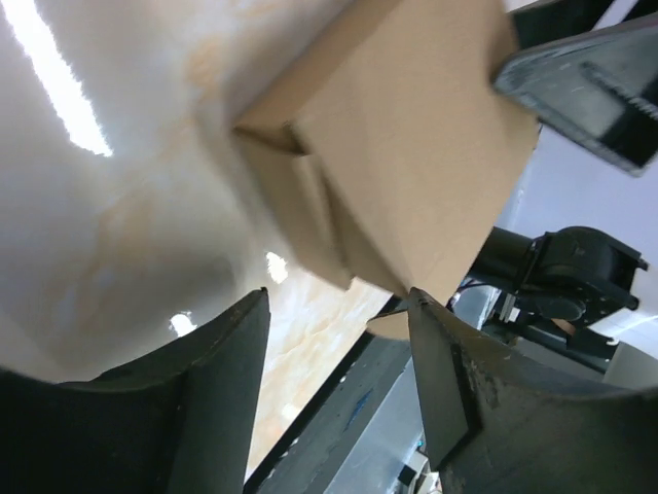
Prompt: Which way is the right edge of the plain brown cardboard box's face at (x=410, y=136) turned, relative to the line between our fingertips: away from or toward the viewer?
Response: Away from the viewer

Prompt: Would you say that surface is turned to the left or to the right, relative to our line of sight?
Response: To the right

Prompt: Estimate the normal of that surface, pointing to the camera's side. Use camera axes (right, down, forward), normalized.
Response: x=0.68, y=0.18, z=-0.71

